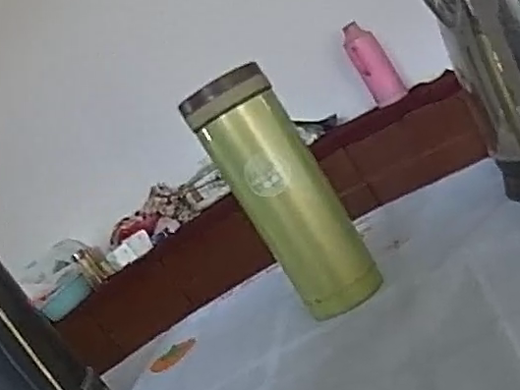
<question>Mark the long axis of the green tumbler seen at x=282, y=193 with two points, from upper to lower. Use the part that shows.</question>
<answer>x=213, y=80 and x=350, y=308</answer>
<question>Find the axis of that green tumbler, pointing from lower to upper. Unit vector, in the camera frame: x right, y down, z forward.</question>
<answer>[-0.52, -0.85, -0.08]</answer>
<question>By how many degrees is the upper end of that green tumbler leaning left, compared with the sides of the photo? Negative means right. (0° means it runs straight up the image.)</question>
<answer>31</answer>
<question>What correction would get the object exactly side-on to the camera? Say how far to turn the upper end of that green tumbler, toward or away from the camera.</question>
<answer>turn it away from the camera by 6°</answer>
